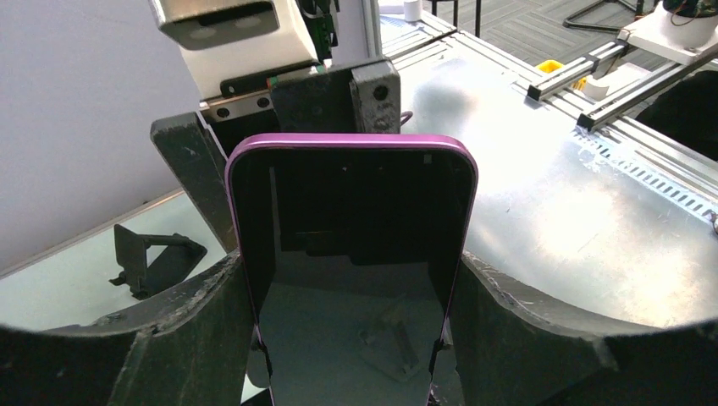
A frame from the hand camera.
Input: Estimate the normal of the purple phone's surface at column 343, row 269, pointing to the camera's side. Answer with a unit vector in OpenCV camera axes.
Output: (0.04, 0.48, -0.88)
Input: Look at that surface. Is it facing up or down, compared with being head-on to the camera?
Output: Down
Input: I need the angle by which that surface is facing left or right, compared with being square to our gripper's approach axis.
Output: 3 degrees right
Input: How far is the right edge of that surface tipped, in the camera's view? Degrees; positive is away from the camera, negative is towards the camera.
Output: 0
